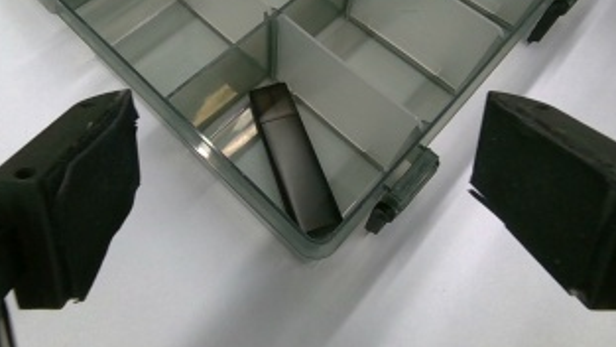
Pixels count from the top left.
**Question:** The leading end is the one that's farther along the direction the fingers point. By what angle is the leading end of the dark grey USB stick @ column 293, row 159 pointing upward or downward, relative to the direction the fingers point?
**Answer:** 45° up

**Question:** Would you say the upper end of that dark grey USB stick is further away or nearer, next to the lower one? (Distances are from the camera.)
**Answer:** further away

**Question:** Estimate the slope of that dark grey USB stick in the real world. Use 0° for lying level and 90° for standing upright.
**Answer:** 0°

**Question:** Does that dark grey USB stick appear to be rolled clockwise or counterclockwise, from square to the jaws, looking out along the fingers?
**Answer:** CCW

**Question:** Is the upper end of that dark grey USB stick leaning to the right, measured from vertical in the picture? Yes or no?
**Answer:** no

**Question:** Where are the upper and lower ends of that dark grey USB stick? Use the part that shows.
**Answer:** column 264, row 86 and column 322, row 234

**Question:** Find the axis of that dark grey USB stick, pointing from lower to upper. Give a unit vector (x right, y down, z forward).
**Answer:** x=-0.36, y=-0.89, z=0.28

